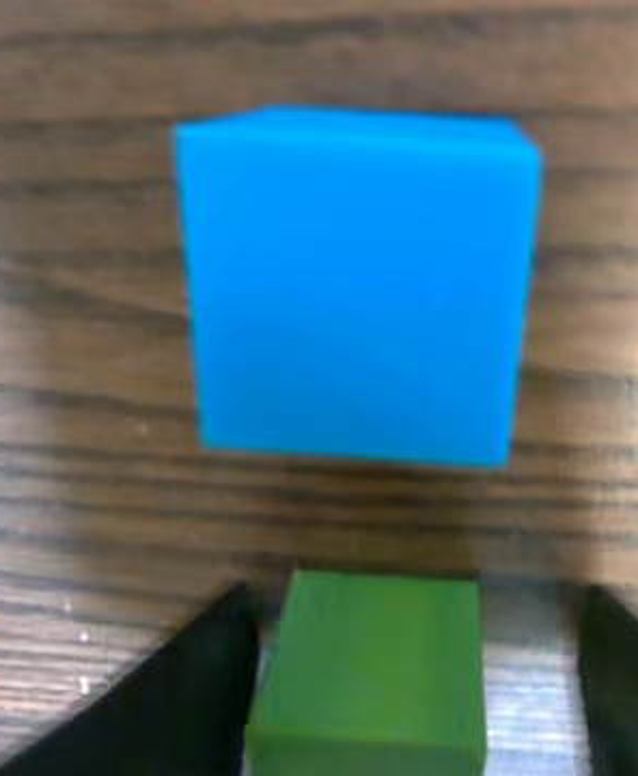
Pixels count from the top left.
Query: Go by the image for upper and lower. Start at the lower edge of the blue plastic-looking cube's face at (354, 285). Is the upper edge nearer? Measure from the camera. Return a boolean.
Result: true
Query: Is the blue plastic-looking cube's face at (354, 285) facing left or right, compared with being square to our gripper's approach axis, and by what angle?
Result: 2° left
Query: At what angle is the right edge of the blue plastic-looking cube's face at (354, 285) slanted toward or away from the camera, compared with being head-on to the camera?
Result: 7° toward the camera
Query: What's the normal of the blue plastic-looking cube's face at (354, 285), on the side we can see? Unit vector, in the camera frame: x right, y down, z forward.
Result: (-0.17, 0.37, -0.91)
